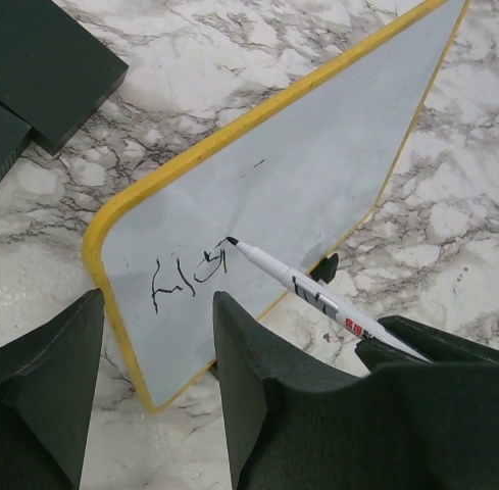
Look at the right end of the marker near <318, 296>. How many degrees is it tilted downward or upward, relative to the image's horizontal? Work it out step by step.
Ends: right <427, 366>; left <227, 238>
Result: 33° down

